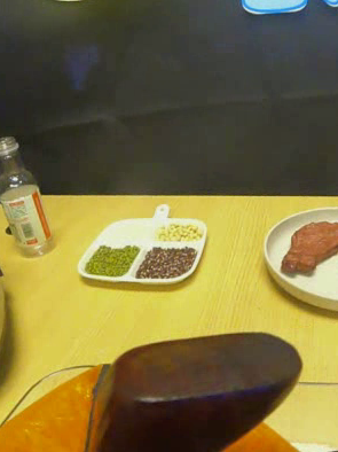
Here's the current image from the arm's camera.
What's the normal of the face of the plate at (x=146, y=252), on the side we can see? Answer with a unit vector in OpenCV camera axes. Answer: x=-0.13, y=-0.87, z=-0.48
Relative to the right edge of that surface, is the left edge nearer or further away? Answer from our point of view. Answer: Further away.
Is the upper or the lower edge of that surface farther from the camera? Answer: Upper.
